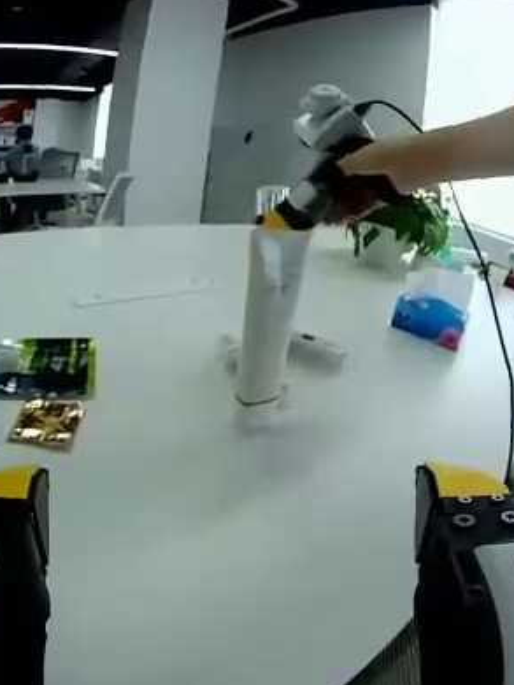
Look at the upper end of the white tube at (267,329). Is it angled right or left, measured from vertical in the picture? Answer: Right
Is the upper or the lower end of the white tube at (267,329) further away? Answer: Lower
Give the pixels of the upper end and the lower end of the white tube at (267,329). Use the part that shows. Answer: (281,229) and (252,428)
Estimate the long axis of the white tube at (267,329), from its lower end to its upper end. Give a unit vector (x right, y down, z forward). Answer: x=0.12, y=-0.89, z=-0.45
